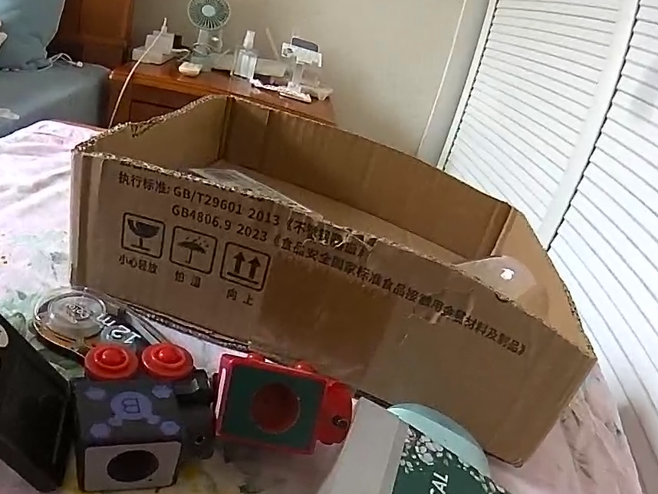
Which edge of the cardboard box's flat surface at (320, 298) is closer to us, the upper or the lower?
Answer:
upper
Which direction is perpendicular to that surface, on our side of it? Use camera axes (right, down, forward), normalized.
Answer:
(-0.12, 0.35, -0.93)
